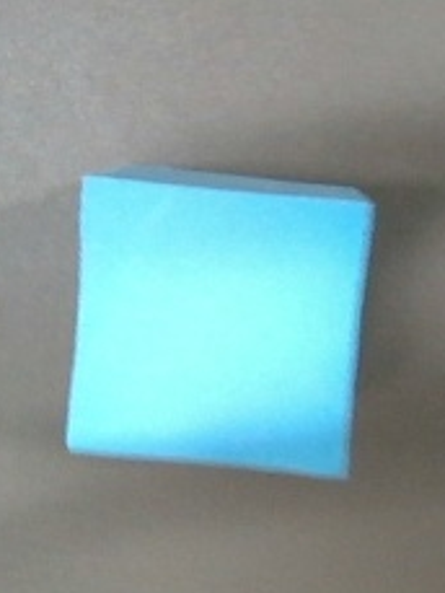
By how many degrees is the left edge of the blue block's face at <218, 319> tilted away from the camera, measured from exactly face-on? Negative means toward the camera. 3
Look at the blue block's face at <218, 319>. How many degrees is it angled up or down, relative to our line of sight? 8° down
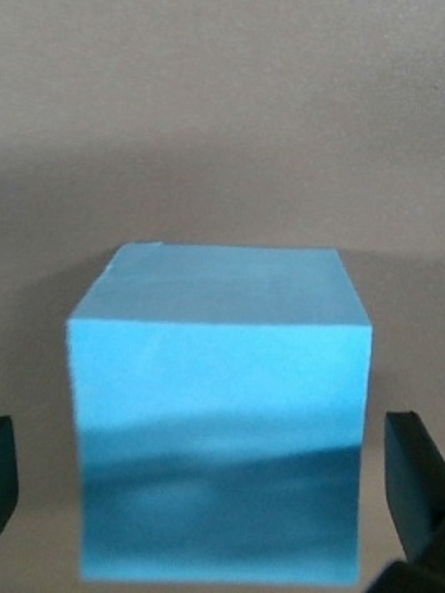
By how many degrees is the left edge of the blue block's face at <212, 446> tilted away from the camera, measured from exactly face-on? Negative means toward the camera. 4
